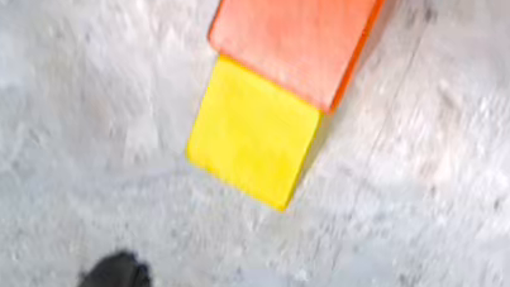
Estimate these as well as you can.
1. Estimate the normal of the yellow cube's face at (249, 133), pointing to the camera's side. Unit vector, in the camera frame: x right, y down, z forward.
x=-0.38, y=0.50, z=-0.78
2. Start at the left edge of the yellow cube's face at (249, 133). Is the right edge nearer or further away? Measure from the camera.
nearer
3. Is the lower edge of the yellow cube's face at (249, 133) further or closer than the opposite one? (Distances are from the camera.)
further
